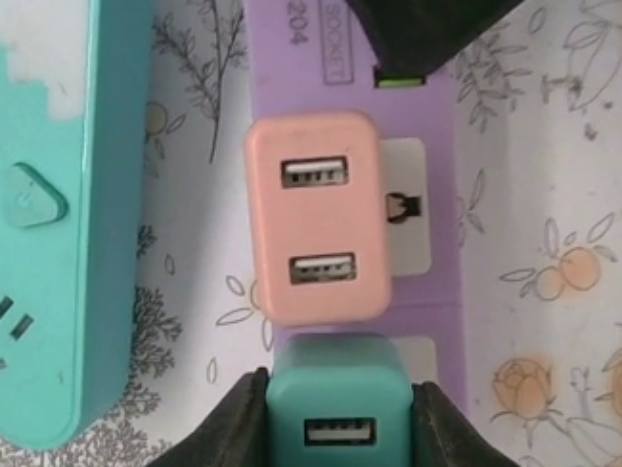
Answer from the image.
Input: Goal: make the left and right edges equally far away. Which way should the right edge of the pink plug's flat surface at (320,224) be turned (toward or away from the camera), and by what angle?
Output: 0 deg
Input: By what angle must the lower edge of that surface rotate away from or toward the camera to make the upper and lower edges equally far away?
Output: Turn it 1 deg toward the camera
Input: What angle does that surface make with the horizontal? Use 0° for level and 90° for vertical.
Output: 1 deg
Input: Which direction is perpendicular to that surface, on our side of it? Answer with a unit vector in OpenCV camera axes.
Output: (-0.02, 0.03, -1.00)
